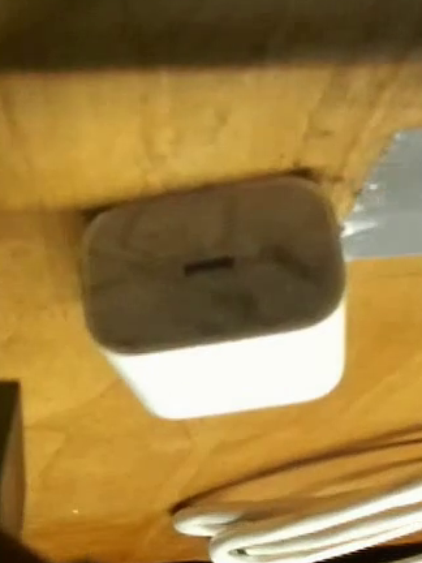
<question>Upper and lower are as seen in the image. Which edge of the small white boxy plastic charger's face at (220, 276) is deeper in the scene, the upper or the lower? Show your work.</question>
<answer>Normal (right, down, forward): (-0.14, -0.32, -0.94)
Result: upper</answer>
